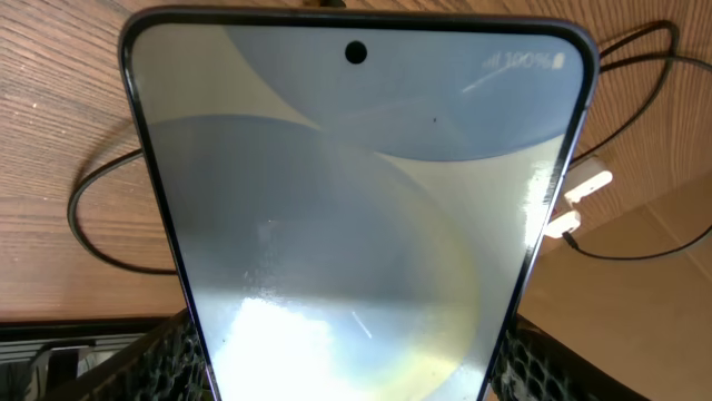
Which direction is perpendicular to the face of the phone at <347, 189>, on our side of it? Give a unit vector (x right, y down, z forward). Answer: [-0.03, 0.47, -0.88]
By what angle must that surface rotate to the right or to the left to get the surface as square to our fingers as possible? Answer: turn it to the right by 1 degree
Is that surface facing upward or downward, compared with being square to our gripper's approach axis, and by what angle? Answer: downward by 2 degrees
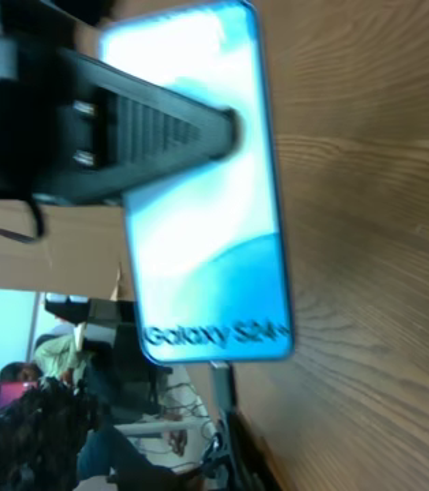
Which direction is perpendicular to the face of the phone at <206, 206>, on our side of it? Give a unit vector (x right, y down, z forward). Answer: [-0.40, 0.09, -0.91]
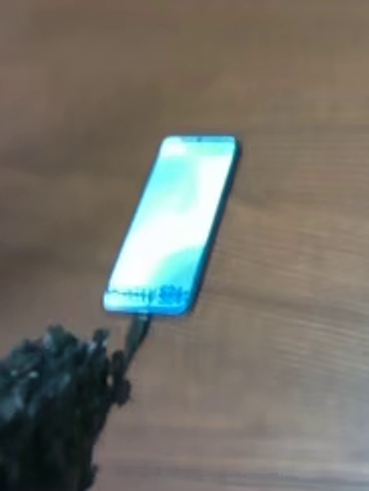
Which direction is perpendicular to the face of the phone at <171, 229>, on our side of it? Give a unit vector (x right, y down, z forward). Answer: [-0.44, -0.44, -0.79]
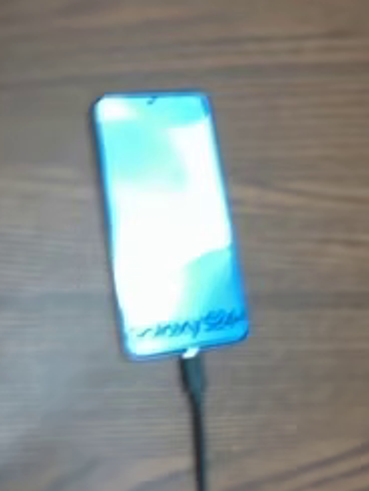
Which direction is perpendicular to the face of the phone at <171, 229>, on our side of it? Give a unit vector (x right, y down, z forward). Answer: [0.29, -0.21, -0.93]
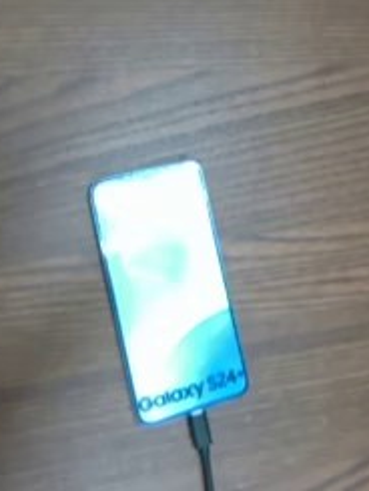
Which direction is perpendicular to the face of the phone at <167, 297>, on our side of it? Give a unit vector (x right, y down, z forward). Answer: [0.17, 0.01, -0.99]
